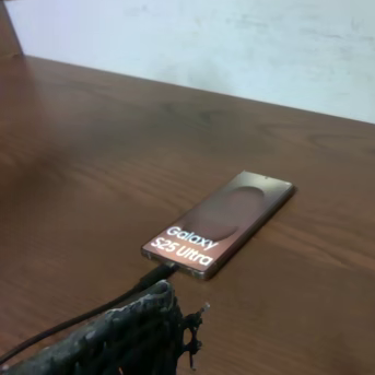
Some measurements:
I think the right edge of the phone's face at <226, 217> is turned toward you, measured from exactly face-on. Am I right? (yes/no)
yes
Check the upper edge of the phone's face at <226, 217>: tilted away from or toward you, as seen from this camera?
away from me
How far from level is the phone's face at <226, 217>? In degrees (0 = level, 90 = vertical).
0 degrees
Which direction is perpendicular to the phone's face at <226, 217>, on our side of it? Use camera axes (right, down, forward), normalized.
(-0.16, -0.83, -0.53)
